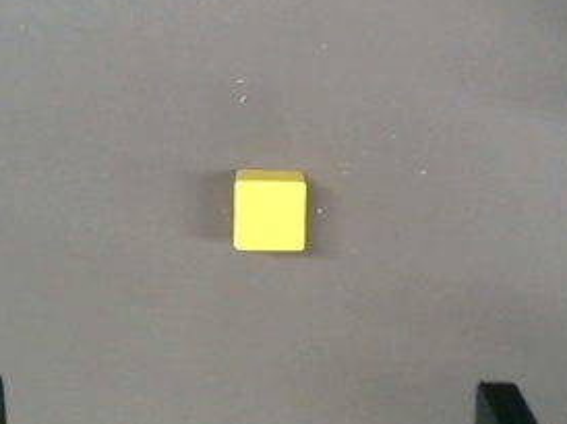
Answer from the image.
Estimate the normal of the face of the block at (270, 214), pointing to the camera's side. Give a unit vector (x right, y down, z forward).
(-0.01, 0.23, -0.97)
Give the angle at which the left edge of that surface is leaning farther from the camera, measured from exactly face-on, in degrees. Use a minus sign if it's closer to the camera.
1
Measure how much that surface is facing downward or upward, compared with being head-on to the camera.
14 degrees down
